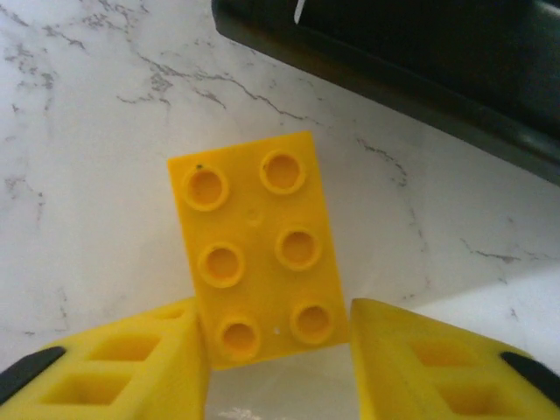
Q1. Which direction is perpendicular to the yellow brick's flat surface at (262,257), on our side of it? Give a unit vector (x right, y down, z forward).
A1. x=0.08, y=0.13, z=-0.99

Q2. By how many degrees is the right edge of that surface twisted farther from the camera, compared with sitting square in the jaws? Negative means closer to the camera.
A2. 6

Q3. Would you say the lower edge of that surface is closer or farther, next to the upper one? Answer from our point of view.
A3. Farther

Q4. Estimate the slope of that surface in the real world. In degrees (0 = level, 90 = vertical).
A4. 5 deg

